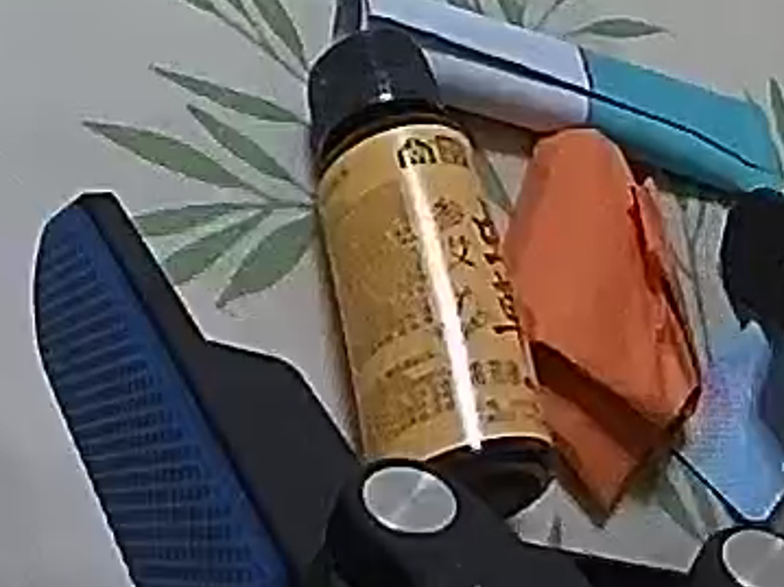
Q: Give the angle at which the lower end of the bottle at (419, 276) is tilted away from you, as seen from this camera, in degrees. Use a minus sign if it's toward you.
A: -33
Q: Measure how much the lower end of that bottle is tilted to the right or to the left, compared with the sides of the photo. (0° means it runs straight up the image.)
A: 15 degrees to the right
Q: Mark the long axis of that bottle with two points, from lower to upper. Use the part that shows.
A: (477, 525) and (345, 30)
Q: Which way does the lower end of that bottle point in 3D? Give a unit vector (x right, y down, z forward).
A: (0.24, 0.82, -0.52)
